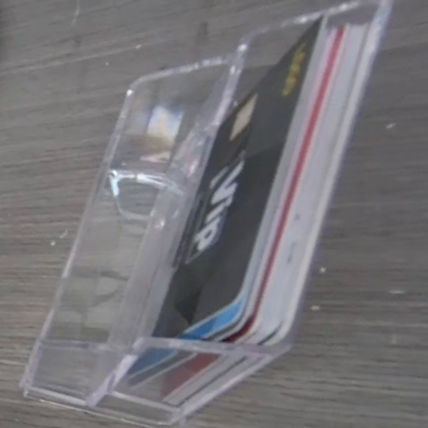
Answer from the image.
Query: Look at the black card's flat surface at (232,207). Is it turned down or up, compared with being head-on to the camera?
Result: up
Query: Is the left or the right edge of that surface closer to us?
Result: right
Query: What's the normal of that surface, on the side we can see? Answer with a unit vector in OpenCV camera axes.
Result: [-0.80, -0.47, -0.37]
